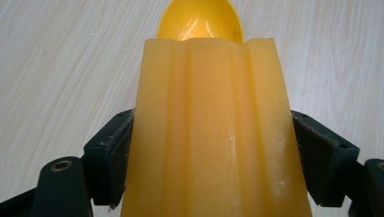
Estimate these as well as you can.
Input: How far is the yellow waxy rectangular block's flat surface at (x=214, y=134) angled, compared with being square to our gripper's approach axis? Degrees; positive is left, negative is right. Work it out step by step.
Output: Normal (right, down, forward): (-0.01, -0.35, -0.94)
Fingers: (0.00, -0.30, 0.95)
Result: 0
